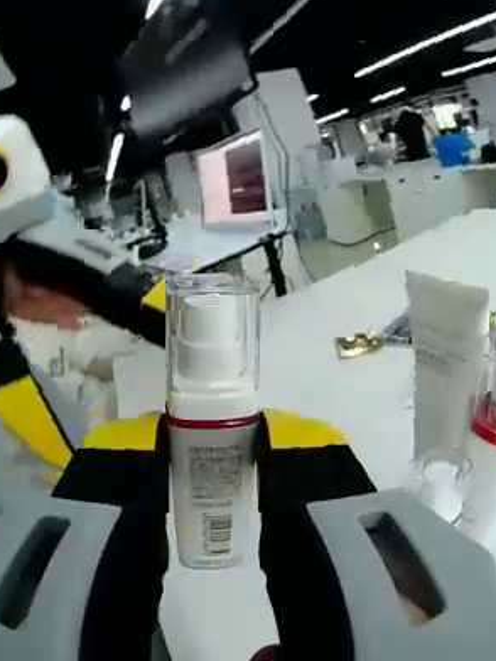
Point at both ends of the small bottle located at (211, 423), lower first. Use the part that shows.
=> (213, 567) and (208, 276)
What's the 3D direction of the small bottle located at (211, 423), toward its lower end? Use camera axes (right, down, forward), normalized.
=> x=0.01, y=0.99, z=0.14
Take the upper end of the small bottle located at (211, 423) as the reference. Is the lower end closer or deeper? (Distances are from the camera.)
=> deeper
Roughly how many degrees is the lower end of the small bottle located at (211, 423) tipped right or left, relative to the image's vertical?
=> 1 degree right
